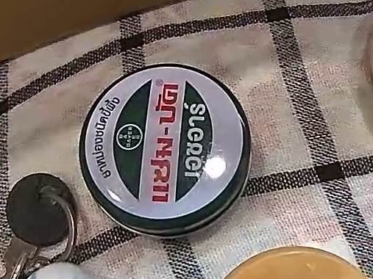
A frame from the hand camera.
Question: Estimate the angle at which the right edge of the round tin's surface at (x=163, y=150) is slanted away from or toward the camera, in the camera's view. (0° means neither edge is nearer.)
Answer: 6 degrees toward the camera

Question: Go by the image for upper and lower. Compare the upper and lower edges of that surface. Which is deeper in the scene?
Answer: the upper edge

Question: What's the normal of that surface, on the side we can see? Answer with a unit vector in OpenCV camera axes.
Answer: [-0.06, -0.31, -0.95]

